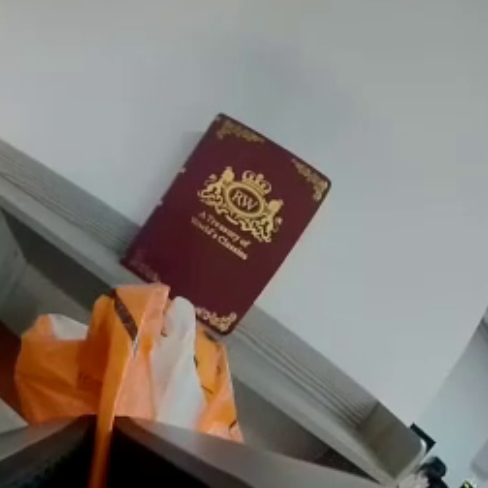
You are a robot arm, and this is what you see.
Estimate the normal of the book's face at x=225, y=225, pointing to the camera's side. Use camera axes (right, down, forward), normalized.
[0.14, -0.08, -0.99]
